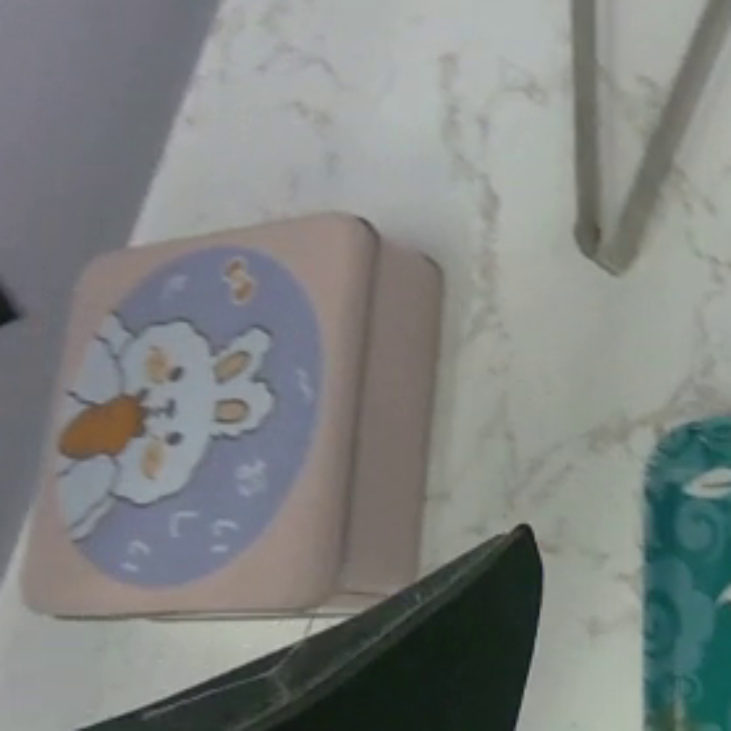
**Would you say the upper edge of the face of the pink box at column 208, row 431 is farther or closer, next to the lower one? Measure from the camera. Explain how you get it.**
Normal (right, down, forward): (-0.66, -0.27, -0.70)
Result: Farther.

